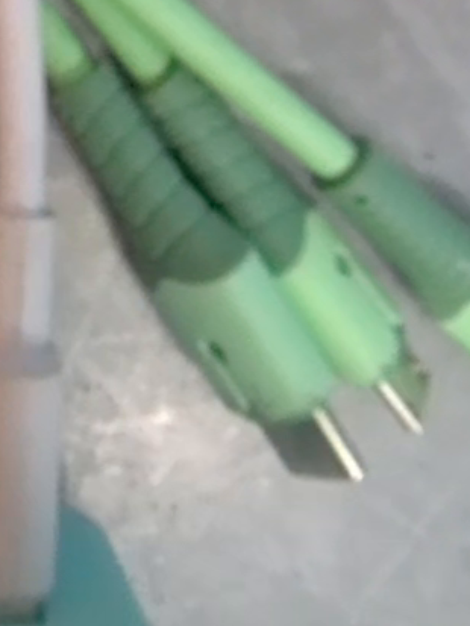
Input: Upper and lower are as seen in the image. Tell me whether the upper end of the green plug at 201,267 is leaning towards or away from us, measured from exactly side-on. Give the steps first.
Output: Ends: upper 70,69; lower 347,486
Axis, lower to upper (right, down, forward): [-0.52, -0.78, -0.35]
Result: Towards.
